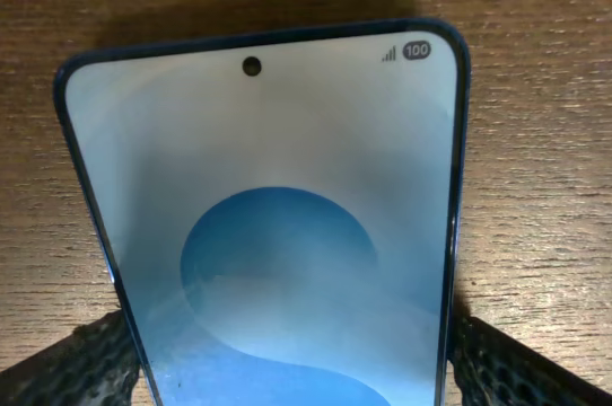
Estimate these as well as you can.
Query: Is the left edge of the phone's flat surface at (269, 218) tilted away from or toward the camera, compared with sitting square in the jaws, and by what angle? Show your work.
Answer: Normal (right, down, forward): [-0.02, 0.37, -0.93]
Line between the fingertips: [1.00, 0.01, 0.01]
Result: 2 degrees away.
